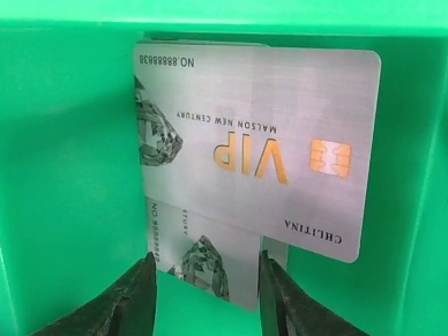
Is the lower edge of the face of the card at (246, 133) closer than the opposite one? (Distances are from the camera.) no
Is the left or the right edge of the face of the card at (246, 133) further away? left
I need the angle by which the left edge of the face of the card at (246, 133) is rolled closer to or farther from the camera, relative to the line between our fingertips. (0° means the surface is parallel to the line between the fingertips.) farther by 30 deg
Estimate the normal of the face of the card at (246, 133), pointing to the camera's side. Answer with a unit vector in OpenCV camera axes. x=-0.50, y=0.28, z=-0.82
